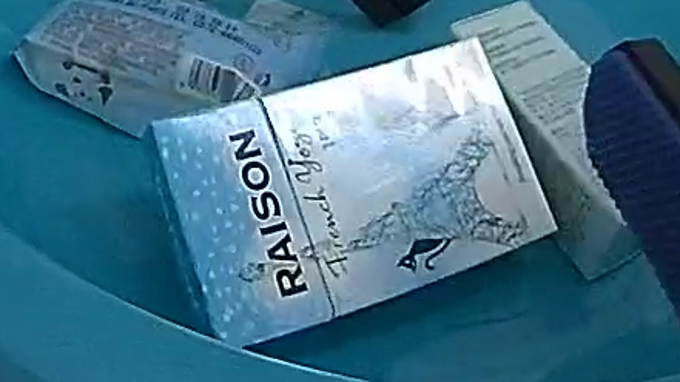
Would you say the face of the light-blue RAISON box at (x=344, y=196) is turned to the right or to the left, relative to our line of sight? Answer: to the right
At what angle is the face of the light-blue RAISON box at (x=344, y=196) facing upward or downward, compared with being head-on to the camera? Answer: 11° upward
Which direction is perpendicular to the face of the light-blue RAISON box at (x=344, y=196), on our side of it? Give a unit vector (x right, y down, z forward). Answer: (0.30, -0.19, -0.94)
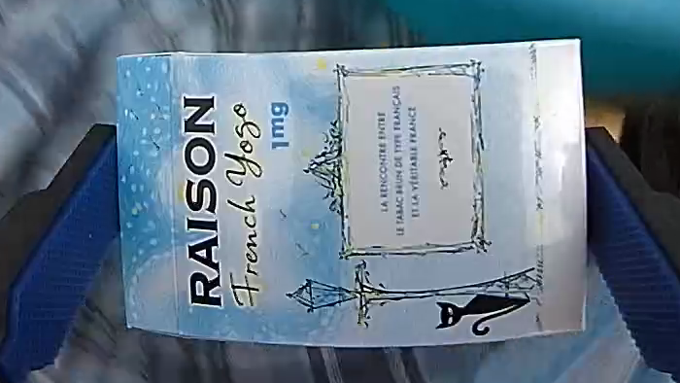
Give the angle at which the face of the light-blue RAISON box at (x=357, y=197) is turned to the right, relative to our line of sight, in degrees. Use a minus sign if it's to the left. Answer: -5
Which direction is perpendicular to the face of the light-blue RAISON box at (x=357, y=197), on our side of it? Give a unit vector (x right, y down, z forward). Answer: (-0.11, 0.12, -0.99)
